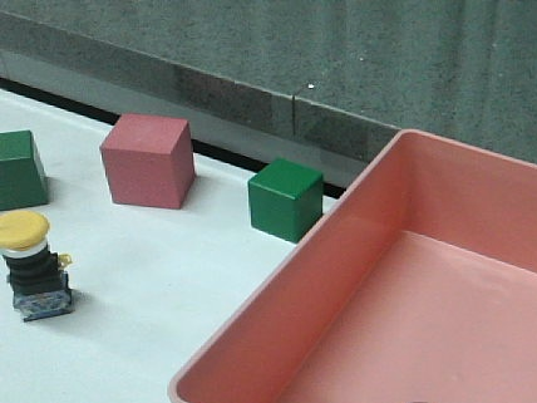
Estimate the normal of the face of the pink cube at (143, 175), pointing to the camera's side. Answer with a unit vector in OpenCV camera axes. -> [-0.18, 0.57, -0.80]
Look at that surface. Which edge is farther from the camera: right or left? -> Left
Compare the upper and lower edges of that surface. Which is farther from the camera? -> Lower
